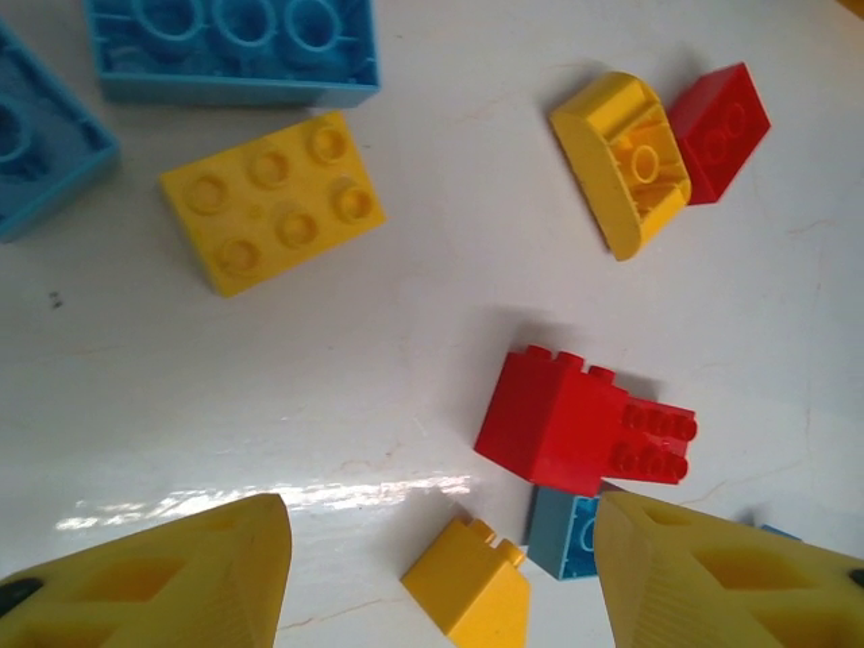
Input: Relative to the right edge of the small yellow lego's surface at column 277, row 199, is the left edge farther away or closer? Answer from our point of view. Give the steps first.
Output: Normal (right, down, forward): [0.50, 0.11, -0.86]
Result: Closer
